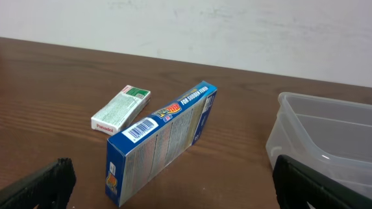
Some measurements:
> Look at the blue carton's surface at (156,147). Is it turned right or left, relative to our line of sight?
Right.
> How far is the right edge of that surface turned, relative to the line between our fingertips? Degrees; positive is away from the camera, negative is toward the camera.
49
